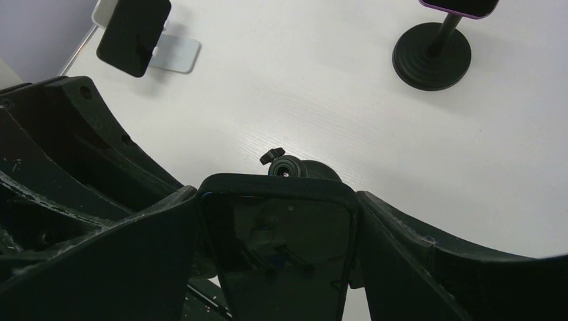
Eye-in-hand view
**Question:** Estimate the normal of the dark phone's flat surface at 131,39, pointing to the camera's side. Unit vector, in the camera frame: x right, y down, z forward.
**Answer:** [0.72, 0.15, -0.68]

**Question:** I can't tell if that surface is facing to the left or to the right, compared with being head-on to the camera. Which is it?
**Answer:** right

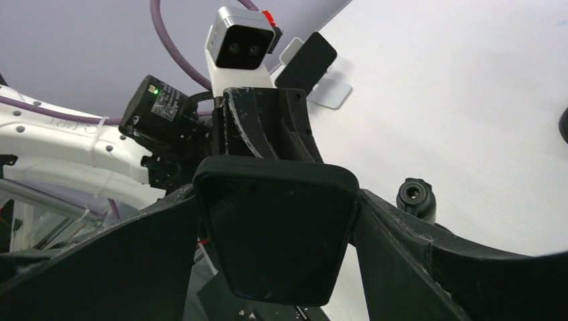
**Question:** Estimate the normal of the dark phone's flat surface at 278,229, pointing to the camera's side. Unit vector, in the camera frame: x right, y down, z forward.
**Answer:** [-0.10, 0.54, -0.83]

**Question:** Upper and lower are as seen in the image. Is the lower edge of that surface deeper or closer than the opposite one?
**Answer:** deeper

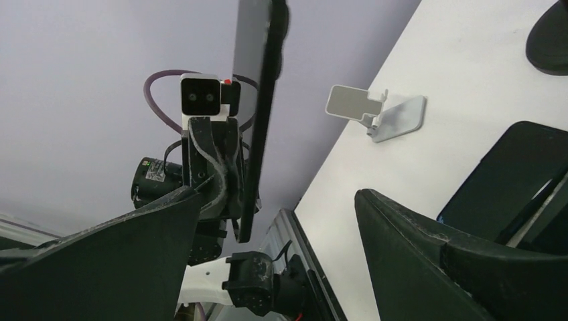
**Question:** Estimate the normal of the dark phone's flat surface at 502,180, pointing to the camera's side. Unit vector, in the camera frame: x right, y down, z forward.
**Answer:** [-0.85, -0.41, -0.33]

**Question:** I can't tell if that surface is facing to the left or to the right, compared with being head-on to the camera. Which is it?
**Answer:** left

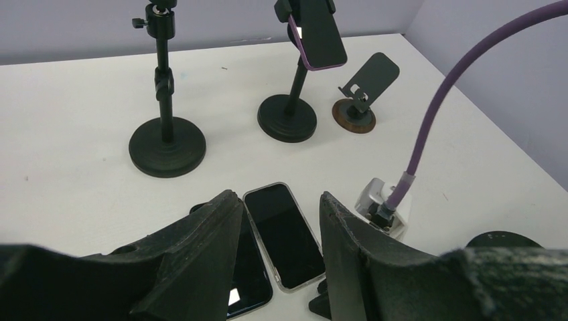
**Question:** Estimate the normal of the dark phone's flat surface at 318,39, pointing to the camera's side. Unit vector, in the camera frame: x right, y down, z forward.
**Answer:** [0.47, -0.14, -0.87]

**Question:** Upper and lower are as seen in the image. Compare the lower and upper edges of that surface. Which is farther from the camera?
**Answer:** upper

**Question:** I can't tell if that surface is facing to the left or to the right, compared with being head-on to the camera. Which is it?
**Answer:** right

